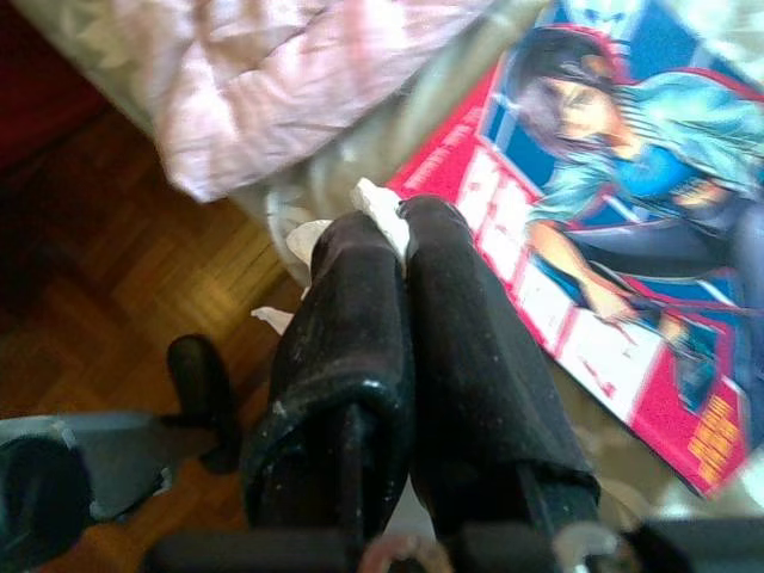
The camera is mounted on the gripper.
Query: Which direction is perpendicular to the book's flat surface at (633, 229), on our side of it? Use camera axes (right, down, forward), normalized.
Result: [-0.05, 0.11, -0.99]
